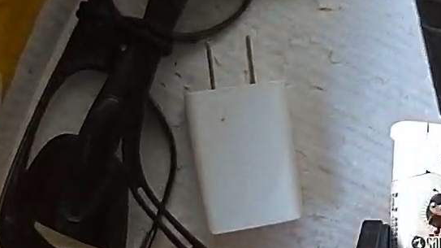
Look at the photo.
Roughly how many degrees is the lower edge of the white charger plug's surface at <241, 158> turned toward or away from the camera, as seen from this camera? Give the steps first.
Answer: Normal (right, down, forward): x=-0.03, y=0.01, z=-1.00
Result: away from the camera by 4 degrees
